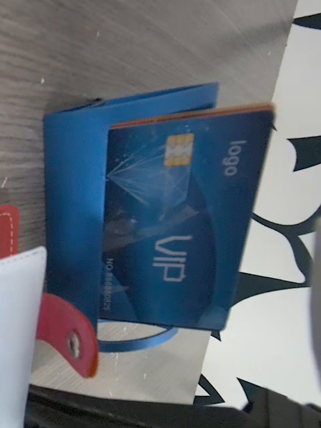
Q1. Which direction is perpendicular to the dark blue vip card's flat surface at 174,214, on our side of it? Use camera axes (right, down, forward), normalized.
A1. [0.13, 0.31, -0.94]

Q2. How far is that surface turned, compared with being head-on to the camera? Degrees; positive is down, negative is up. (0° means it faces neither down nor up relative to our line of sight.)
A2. 19

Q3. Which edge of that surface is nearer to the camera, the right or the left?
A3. The left edge

